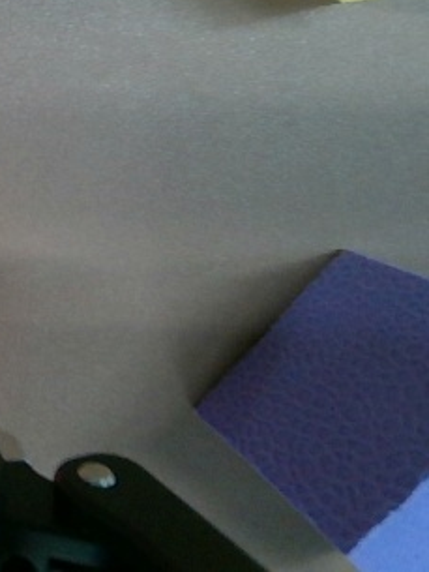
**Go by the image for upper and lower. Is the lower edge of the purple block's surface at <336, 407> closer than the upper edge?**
Yes

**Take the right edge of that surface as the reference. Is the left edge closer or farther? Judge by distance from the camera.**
Farther

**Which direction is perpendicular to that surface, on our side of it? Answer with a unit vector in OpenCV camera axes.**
[-0.63, -0.59, -0.51]

